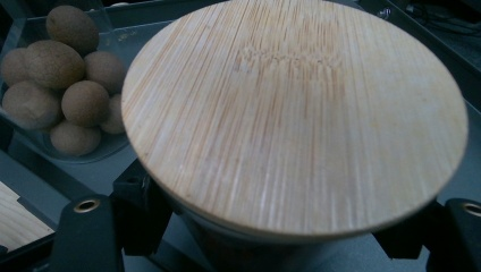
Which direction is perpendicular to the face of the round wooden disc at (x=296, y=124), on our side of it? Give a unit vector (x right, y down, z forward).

(0.01, -0.57, -0.82)

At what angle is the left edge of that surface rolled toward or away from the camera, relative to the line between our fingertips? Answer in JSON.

{"direction": "none", "degrees": 0}

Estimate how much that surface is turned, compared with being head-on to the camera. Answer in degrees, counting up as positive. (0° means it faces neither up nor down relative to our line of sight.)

38

